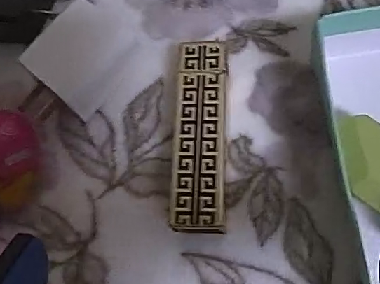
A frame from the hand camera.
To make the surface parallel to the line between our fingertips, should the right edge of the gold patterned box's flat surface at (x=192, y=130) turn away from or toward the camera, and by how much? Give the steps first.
Normal (right, down, forward): [-0.17, -0.35, -0.92]
Line between the fingertips: [1.00, 0.00, -0.04]
Result: turn it away from the camera by 7 degrees
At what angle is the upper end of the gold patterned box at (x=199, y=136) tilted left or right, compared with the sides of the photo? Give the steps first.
Ends: upper (x=201, y=39); lower (x=196, y=233)
Result: right by 1 degree
